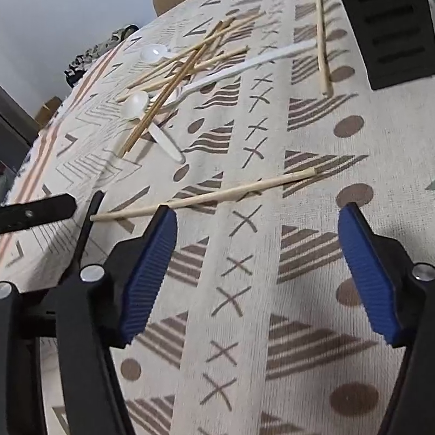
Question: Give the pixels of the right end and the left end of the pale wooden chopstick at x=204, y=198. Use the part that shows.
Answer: x=317, y=172 and x=91, y=219

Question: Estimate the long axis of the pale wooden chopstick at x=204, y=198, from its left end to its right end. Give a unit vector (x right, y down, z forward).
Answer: [0.81, -0.15, -0.56]

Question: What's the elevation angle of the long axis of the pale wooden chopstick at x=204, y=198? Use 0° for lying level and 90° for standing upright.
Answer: 0 degrees

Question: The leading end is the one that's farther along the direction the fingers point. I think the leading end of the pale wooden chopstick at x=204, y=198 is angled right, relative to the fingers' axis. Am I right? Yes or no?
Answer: No

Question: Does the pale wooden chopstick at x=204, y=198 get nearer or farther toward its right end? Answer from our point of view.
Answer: Nearer

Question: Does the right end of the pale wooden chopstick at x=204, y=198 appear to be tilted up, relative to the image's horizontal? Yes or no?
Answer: Yes

